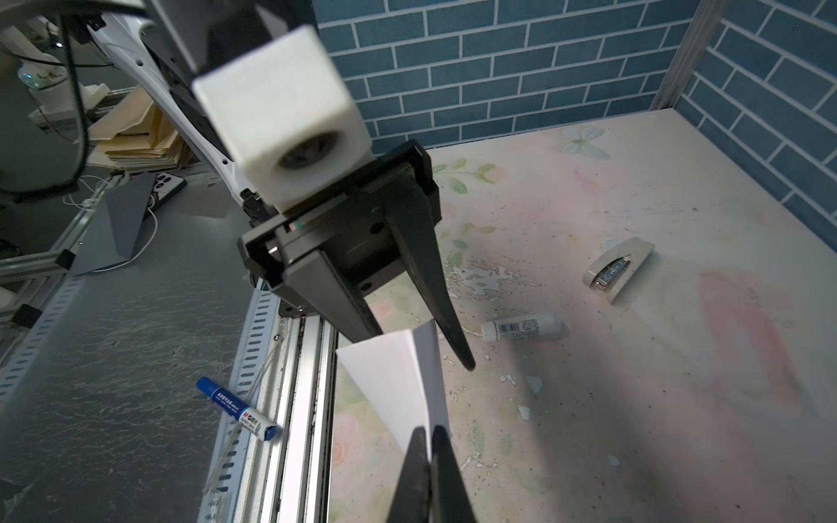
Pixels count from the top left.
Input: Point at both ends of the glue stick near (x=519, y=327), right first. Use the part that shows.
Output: (x=559, y=321) and (x=482, y=332)
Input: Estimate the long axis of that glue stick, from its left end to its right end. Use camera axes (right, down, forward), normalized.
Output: (0.99, -0.15, -0.06)
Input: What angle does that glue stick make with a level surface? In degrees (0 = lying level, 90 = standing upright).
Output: 1 degree
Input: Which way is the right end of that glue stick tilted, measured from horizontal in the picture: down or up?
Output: up
